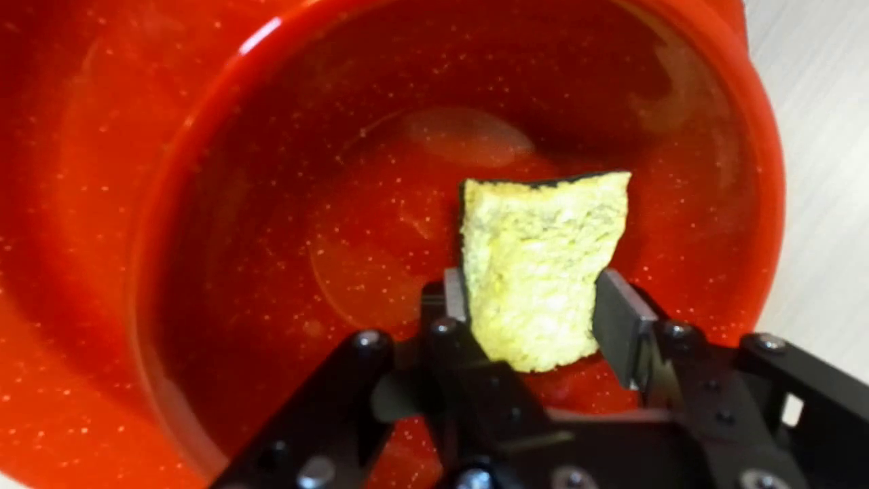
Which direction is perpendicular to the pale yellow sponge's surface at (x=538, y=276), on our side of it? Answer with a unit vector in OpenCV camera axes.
(0.10, 0.26, -0.96)

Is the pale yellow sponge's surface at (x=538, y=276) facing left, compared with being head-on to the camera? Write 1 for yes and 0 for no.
0

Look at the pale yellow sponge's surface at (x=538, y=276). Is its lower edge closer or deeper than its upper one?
deeper

